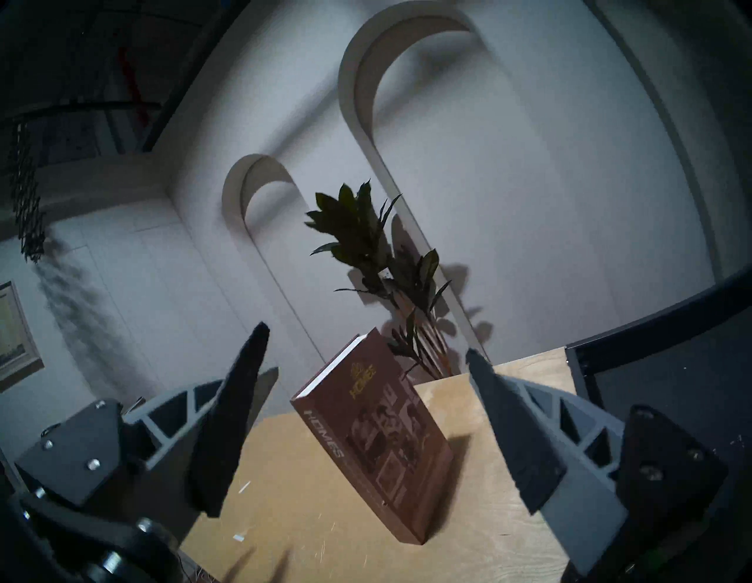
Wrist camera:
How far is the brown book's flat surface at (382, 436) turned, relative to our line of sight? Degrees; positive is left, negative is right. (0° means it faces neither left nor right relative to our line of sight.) -48
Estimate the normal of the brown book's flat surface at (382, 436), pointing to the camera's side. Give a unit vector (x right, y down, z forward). [0.73, -0.38, -0.57]
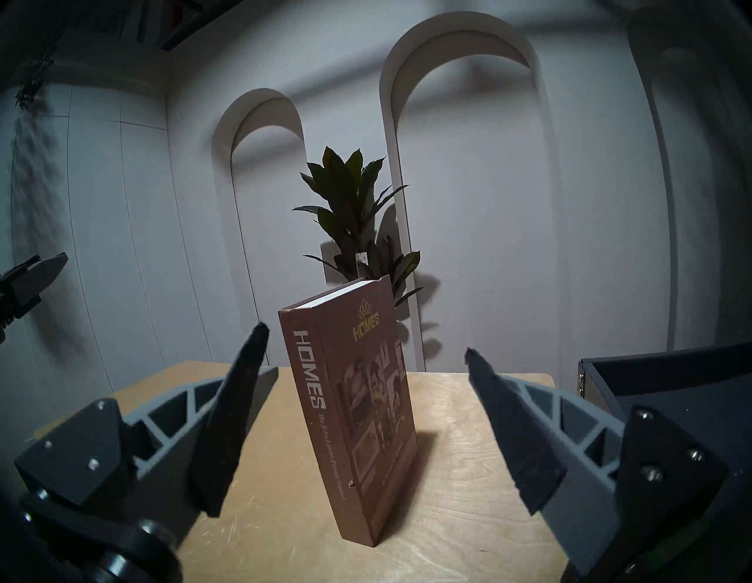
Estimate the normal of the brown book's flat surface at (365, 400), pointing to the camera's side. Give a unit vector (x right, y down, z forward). [0.90, -0.10, -0.42]
